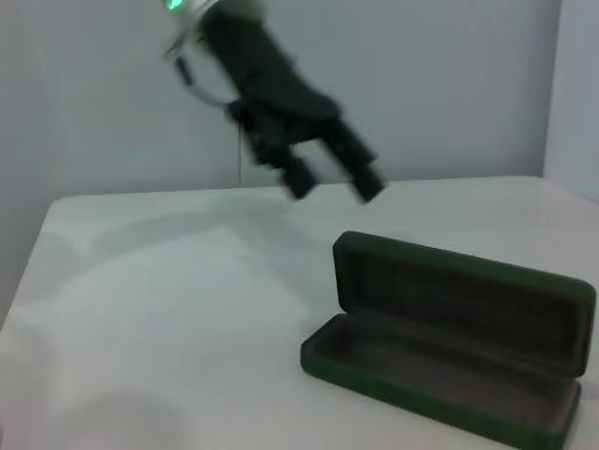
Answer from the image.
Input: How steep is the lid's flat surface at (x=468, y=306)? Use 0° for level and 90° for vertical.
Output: 83 degrees
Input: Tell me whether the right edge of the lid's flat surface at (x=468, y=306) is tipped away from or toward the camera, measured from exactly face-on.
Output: Toward the camera
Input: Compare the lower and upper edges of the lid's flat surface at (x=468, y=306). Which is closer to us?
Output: The upper edge
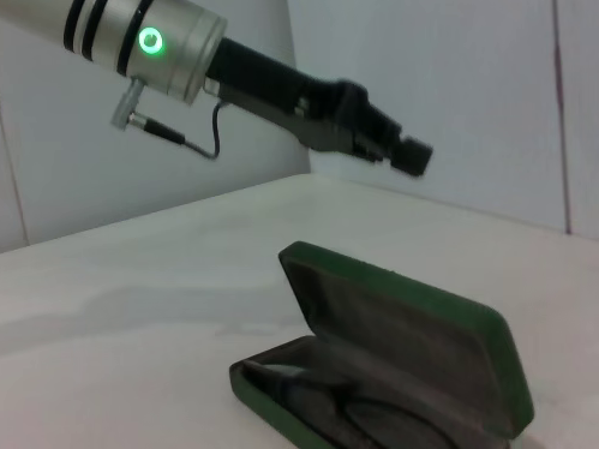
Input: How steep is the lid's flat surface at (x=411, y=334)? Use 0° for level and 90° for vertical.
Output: 73 degrees
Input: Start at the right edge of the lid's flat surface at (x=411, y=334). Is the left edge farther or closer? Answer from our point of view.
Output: Farther
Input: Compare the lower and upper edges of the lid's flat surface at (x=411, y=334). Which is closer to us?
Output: The upper edge
